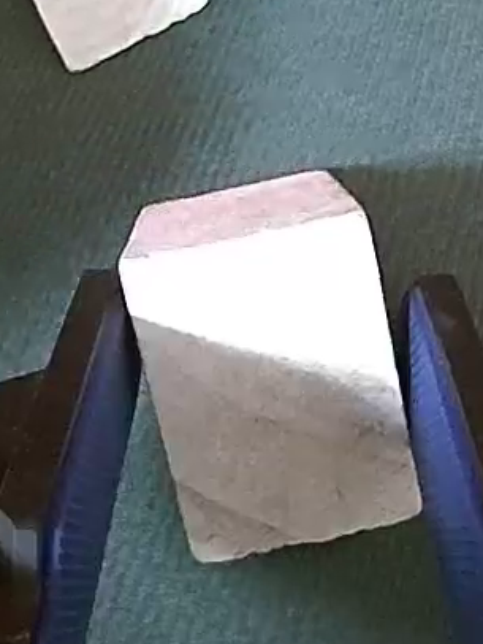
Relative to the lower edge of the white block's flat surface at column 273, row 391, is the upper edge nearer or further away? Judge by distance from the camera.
Nearer.
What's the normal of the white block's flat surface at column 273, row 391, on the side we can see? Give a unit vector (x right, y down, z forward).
(0.01, 0.36, -0.93)
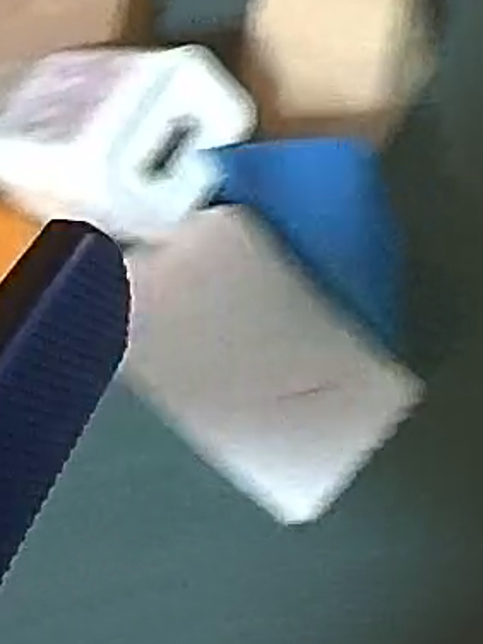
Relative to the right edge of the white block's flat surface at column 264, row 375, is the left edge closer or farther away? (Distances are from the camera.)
Closer.
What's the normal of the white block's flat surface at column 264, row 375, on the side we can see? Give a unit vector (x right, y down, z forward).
(0.28, 0.10, -0.95)
